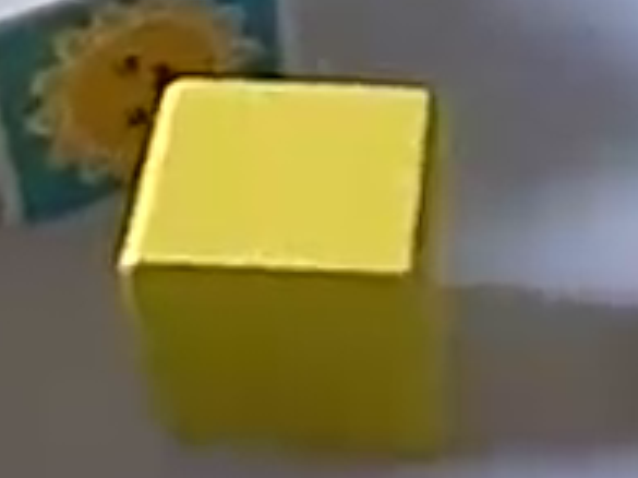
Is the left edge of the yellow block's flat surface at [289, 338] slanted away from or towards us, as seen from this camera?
Away.
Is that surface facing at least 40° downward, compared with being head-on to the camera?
Yes.
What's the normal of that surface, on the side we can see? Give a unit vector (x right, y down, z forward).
[-0.13, 0.73, -0.67]
